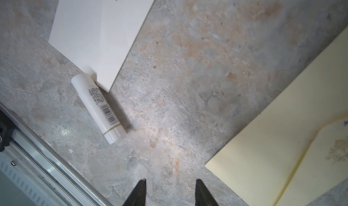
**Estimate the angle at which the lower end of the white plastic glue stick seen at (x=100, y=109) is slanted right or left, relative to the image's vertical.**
32 degrees right

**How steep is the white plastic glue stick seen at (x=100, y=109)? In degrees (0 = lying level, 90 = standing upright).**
0 degrees

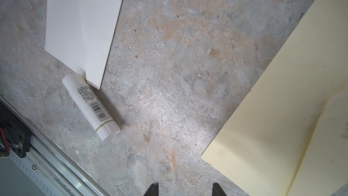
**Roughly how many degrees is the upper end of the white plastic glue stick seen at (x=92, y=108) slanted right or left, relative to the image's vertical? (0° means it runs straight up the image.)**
32 degrees left

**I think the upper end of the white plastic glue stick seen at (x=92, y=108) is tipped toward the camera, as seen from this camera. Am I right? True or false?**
false

